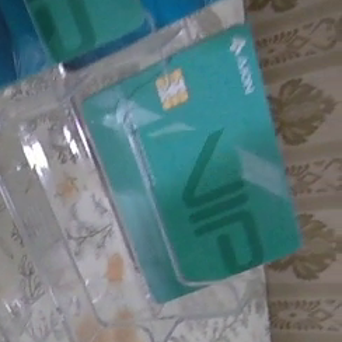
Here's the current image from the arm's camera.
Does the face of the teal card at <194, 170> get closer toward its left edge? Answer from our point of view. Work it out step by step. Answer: Normal (right, down, forward): x=0.38, y=0.23, z=-0.90
Result: yes
